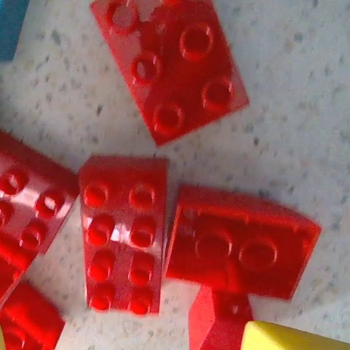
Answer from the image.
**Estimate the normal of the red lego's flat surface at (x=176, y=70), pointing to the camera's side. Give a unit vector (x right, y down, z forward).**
x=-0.03, y=0.35, z=-0.94

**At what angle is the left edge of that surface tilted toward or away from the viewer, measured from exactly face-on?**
1 degree away

